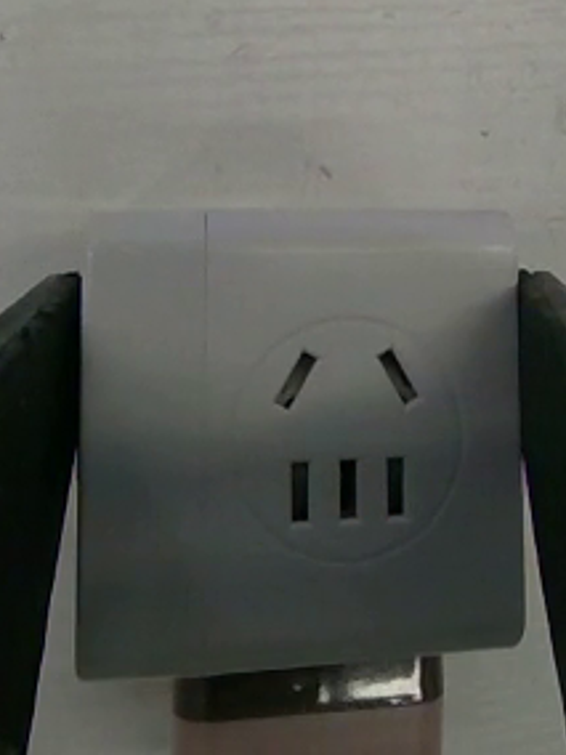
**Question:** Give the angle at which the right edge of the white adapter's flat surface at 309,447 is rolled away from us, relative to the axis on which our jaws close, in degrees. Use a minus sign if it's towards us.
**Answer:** 11

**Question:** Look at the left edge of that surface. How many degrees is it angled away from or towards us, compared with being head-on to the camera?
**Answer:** Towards us by 9 degrees

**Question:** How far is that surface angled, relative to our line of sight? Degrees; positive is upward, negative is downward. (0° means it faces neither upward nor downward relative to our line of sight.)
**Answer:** -11

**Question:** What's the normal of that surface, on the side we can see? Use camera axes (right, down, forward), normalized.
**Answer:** [0.12, 0.13, -0.98]

